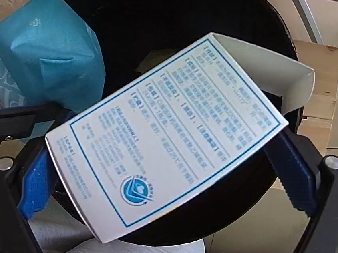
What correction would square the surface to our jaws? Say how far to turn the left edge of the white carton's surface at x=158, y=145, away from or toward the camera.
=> turn it toward the camera by 5°
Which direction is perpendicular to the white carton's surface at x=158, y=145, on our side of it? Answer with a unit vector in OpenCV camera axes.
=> [-0.09, -0.19, -0.98]
